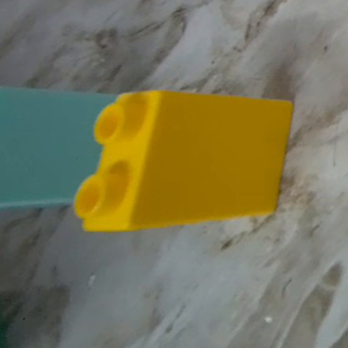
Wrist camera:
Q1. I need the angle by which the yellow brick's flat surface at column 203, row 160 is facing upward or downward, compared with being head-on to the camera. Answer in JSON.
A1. {"direction": "down", "degrees": 4}

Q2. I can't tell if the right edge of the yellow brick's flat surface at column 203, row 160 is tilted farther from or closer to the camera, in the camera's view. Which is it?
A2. Farther.

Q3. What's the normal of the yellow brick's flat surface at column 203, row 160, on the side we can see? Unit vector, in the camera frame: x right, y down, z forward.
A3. [0.54, 0.06, -0.84]

